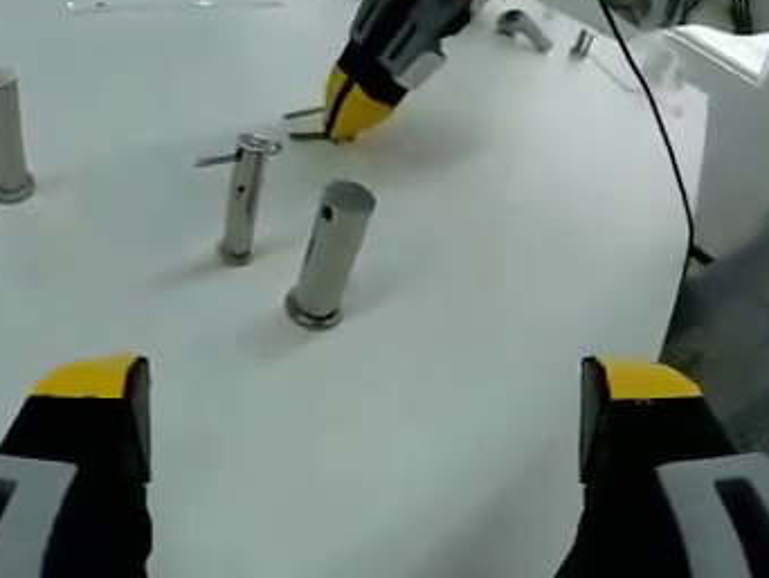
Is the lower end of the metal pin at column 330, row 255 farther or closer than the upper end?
farther
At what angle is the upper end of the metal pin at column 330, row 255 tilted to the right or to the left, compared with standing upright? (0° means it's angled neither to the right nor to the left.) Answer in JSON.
{"direction": "left", "degrees": 1}
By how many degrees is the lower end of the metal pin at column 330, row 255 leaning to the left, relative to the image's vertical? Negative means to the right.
17
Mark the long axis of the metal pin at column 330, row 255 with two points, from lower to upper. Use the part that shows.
column 308, row 327 and column 352, row 182
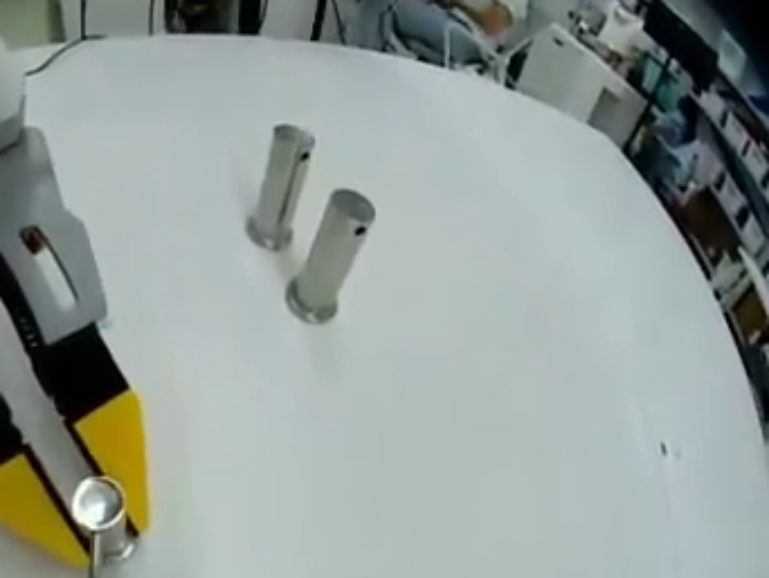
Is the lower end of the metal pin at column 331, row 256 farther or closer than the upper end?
farther
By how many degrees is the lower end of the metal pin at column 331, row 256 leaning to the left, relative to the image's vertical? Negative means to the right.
24
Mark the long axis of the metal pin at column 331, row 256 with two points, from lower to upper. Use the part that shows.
column 301, row 318 and column 358, row 193
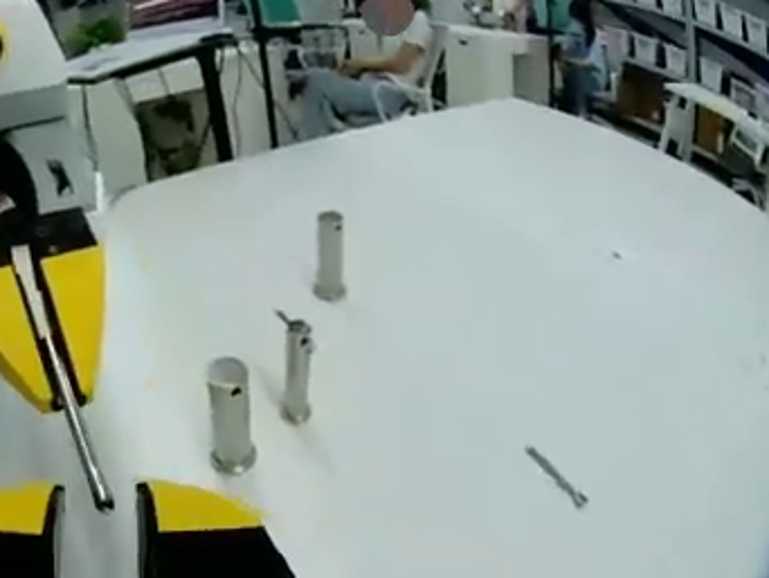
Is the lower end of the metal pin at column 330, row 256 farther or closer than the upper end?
farther
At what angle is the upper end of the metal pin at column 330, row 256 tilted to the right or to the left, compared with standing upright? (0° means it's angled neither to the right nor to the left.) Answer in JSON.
{"direction": "left", "degrees": 2}
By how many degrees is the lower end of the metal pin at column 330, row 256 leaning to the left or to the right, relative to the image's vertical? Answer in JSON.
{"direction": "right", "degrees": 1}
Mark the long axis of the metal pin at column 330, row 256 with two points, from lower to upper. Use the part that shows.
column 330, row 300 and column 328, row 212
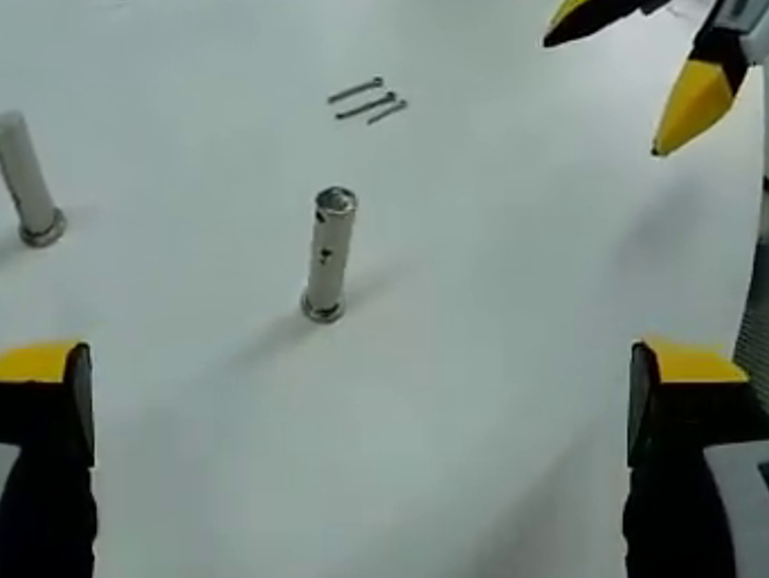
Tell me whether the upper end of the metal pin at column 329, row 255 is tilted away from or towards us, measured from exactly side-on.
towards
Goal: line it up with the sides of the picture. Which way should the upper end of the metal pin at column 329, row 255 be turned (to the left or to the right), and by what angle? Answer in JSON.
{"turn": "left", "degrees": 8}
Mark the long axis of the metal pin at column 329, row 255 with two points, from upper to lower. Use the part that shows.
column 338, row 187 and column 319, row 322
